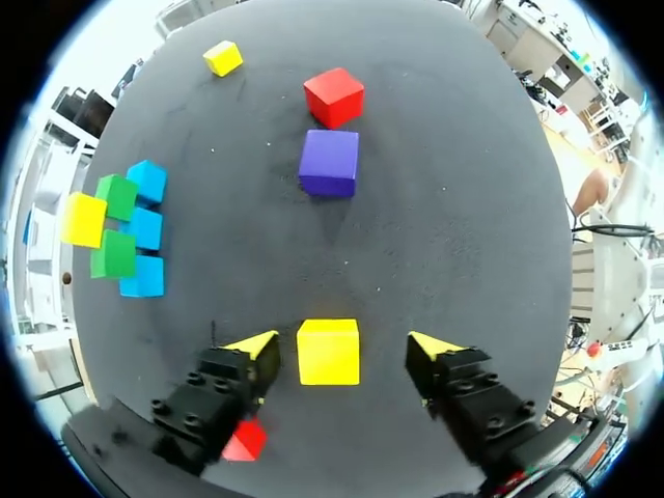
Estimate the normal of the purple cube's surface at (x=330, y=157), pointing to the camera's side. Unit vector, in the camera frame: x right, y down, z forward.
(-0.06, -0.11, -0.99)
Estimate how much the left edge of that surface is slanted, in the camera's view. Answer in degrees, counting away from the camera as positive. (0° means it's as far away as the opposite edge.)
4
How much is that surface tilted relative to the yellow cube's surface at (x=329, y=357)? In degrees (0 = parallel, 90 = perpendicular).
4°
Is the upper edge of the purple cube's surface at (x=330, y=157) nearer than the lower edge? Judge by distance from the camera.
no
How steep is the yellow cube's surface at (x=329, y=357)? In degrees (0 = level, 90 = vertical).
3°
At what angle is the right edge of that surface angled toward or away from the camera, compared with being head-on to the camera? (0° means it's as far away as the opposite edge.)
toward by 1°
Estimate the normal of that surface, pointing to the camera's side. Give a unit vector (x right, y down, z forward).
(-0.01, -0.16, -0.99)
